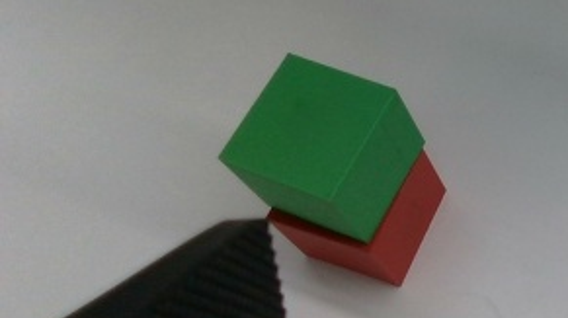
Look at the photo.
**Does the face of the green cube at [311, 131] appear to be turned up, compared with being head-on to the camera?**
yes

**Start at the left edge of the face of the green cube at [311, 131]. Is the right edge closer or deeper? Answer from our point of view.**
closer

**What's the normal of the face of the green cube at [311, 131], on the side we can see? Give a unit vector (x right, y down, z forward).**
[-0.32, -0.38, -0.87]

